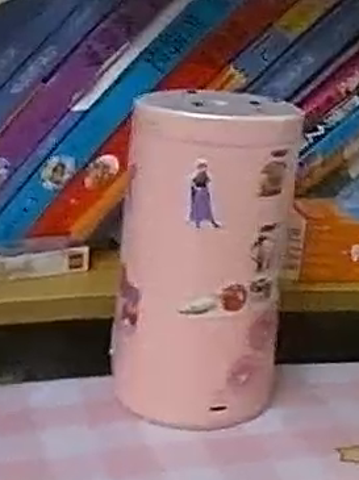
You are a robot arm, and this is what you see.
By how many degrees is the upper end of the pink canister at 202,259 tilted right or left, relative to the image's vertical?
5° right
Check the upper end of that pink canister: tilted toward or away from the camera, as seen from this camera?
toward
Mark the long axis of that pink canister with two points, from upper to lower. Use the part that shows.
219,92 and 189,427
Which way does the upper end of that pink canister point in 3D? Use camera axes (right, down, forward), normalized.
x=0.06, y=-0.96, z=-0.27
